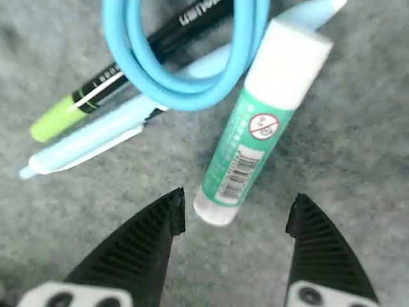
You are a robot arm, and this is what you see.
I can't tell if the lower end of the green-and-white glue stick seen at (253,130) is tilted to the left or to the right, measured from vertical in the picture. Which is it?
left
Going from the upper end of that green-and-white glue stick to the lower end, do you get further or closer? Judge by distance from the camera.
further
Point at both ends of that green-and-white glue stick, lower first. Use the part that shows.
(204,220) and (308,29)
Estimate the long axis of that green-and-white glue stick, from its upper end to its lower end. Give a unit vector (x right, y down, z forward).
(-0.32, 0.74, 0.59)
